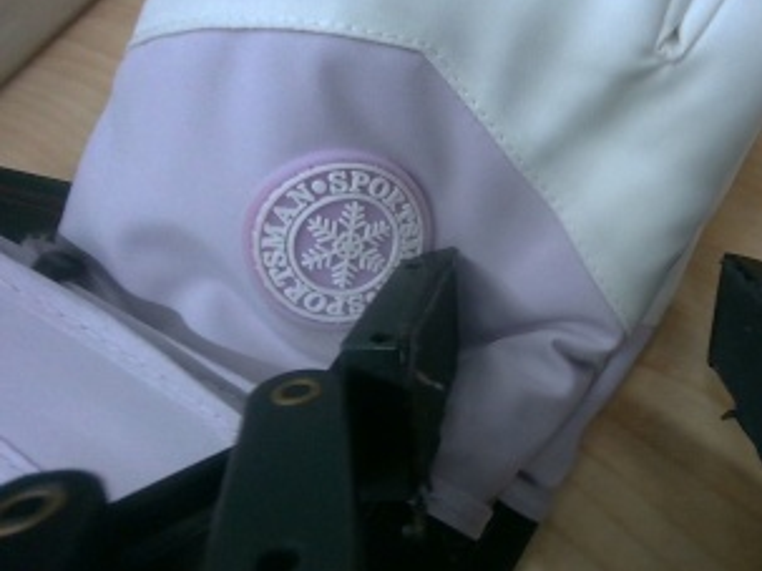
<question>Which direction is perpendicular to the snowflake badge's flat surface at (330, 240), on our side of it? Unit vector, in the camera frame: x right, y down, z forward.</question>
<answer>(-0.17, 0.30, -0.94)</answer>
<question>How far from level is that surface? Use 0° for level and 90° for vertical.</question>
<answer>44°</answer>
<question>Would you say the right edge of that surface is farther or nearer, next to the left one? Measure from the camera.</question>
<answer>Nearer</answer>
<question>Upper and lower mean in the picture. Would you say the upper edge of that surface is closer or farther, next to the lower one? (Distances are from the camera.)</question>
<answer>Closer</answer>
